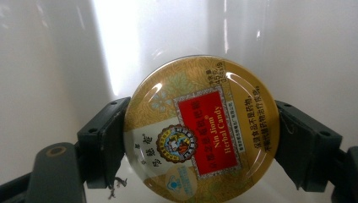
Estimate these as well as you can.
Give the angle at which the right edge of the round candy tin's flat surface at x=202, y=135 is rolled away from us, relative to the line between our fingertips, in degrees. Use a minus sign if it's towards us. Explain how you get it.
Normal (right, down, forward): (0.01, 0.18, -0.98)
Line between the fingertips: (1.00, 0.01, 0.01)
Result: 0
